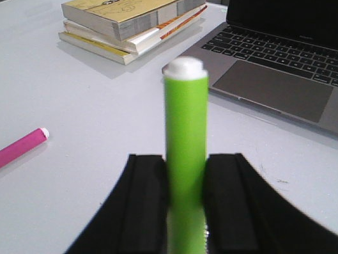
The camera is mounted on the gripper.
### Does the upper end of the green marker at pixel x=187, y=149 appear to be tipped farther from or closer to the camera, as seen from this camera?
Closer

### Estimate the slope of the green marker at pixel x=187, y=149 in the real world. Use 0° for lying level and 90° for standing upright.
71°

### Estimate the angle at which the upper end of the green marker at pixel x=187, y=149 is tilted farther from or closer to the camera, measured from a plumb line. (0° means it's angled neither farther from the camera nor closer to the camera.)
19° farther

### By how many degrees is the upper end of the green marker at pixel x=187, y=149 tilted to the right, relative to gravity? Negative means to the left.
0

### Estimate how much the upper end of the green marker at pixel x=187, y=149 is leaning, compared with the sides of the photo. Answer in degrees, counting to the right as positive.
0

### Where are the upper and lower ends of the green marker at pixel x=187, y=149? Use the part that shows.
x=186, y=56 and x=187, y=253

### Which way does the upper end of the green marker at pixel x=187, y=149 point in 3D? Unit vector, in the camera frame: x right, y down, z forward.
[-0.02, -0.91, -0.41]

